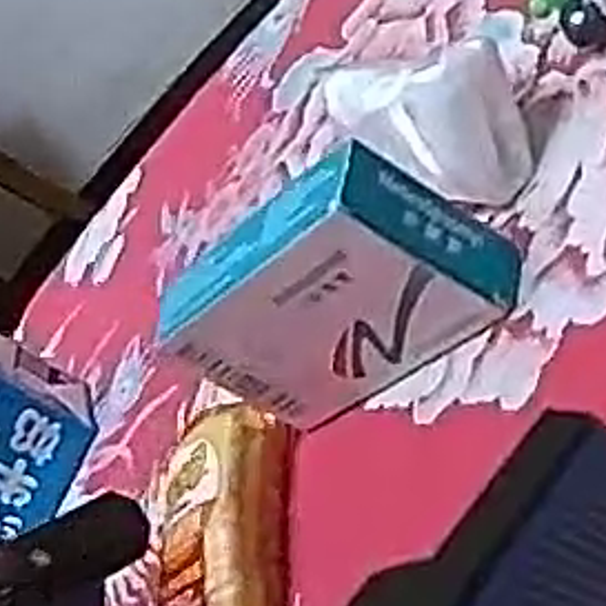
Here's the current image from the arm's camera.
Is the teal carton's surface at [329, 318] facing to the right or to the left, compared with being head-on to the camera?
Left
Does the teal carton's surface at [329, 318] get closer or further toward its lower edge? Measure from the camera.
Further
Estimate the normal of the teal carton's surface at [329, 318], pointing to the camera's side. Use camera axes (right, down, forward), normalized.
[-0.19, 0.81, -0.55]
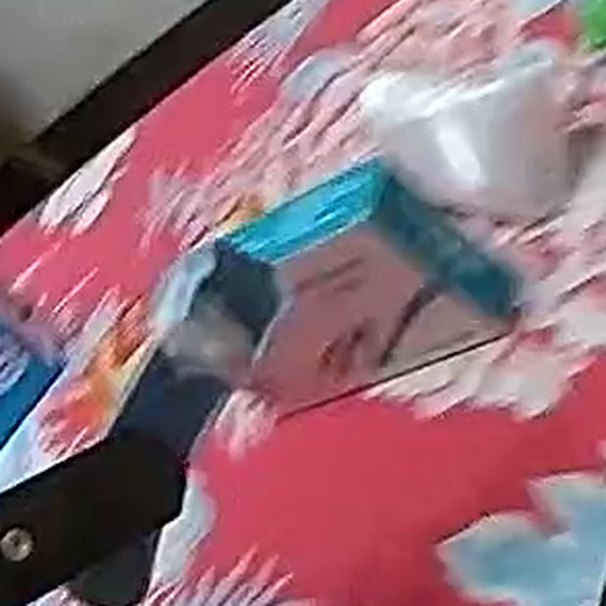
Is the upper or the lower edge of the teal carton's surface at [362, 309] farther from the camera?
Lower
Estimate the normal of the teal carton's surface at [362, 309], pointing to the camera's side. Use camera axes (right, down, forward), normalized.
[-0.24, 0.80, -0.56]
